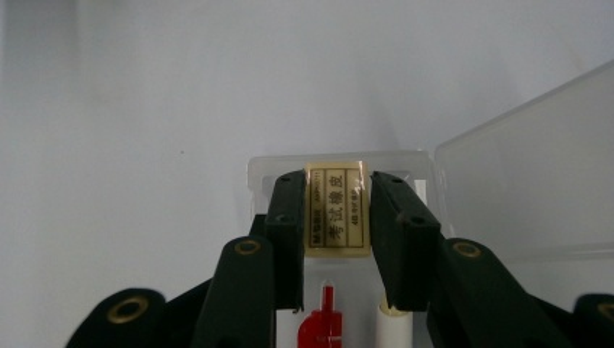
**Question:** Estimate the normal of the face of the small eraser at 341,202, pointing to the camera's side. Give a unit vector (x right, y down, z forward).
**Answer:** [-0.10, -0.25, -0.96]

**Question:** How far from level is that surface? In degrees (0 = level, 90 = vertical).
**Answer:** 5°

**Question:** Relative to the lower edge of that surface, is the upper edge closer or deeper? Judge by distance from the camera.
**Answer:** deeper

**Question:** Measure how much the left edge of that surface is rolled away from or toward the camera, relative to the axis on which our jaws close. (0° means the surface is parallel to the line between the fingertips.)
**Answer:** 6° away

